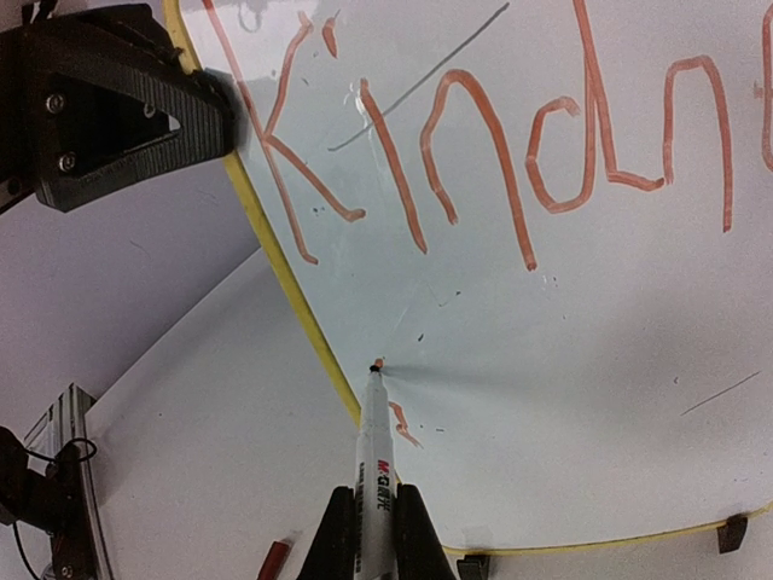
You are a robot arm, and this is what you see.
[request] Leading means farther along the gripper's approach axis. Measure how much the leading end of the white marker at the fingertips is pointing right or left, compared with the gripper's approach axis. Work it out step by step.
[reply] Ends: upper 375,361; lower 376,579
Axis, lower to upper (right, down, forward): x=-0.03, y=-0.37, z=0.93
Fingers: x=-0.02, y=-0.44, z=0.90
Result: 0 degrees
